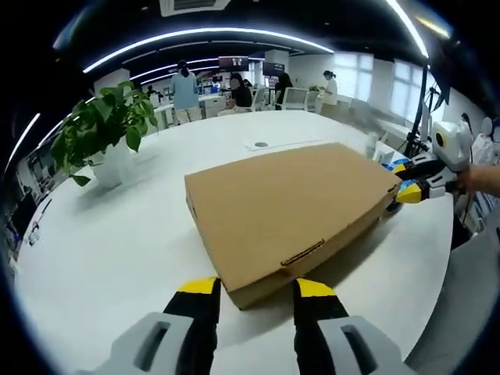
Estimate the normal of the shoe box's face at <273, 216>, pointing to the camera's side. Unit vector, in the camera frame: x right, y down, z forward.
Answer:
[-0.02, -0.78, -0.62]
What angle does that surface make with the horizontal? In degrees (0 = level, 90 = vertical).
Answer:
3 deg
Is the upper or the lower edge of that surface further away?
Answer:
upper
